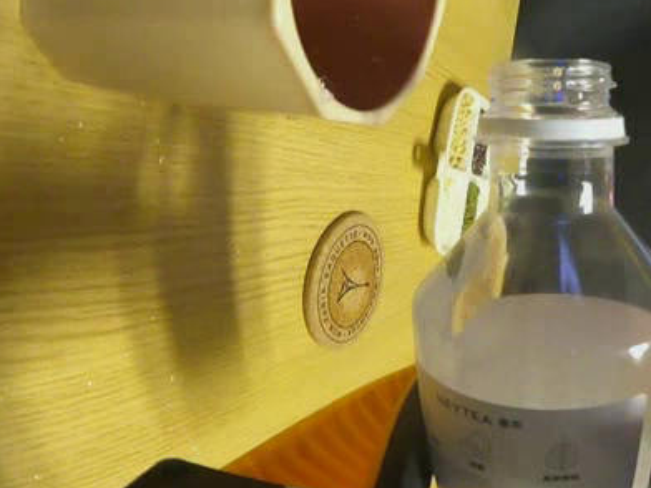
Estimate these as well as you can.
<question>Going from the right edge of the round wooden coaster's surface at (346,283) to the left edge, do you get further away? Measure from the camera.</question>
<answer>No.</answer>
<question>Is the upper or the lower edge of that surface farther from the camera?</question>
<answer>Lower.</answer>
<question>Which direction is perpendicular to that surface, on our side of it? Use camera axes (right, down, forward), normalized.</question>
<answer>x=0.80, y=0.12, z=-0.58</answer>
